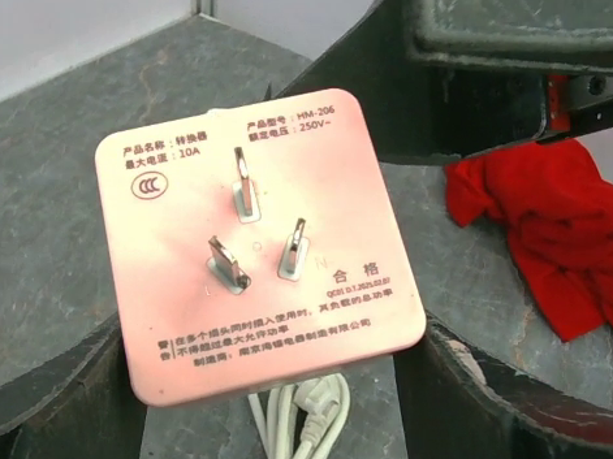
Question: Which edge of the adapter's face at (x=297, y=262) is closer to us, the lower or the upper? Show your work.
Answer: Normal (right, down, forward): [0.06, -0.34, -0.94]
Result: Lower

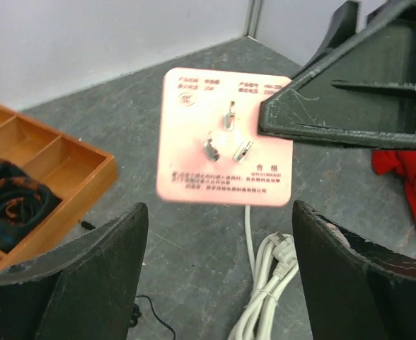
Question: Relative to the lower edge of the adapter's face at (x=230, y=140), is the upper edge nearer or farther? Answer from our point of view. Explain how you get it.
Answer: Normal (right, down, forward): [0.01, -0.13, -0.99]
Result: Farther

